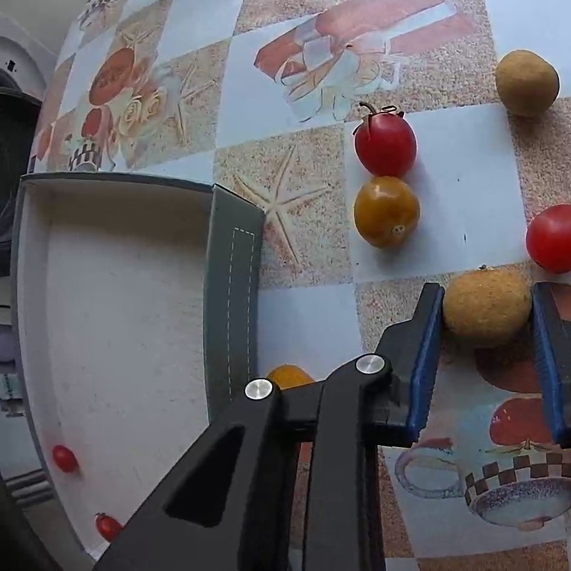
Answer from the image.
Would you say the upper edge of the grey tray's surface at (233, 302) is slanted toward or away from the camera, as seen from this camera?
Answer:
toward
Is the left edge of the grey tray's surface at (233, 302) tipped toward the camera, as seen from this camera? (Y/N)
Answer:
Y
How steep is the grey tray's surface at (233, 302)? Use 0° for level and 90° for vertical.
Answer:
88°
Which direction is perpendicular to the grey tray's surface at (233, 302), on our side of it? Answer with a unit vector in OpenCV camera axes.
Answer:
x=0.90, y=0.09, z=-0.42
